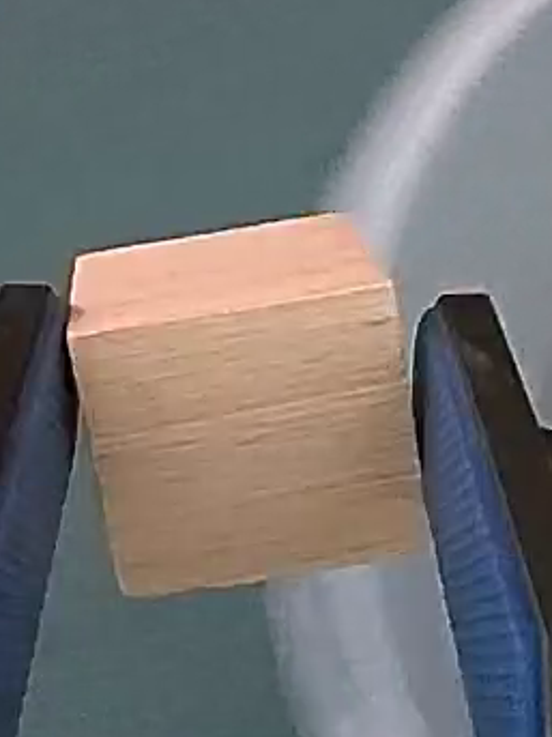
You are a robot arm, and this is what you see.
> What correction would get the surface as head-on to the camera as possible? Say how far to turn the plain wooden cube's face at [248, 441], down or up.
Turn it up by 29 degrees
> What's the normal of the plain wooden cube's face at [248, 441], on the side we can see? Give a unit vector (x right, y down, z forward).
x=0.06, y=0.44, z=-0.89
